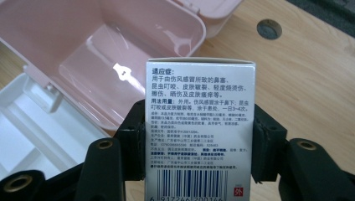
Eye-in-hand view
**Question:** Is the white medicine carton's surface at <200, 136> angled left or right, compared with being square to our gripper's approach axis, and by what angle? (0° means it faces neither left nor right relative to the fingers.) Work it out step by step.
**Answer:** Normal (right, down, forward): x=-0.01, y=0.00, z=-1.00
Fingers: x=-0.01, y=-0.31, z=0.95
Result: left by 1 deg

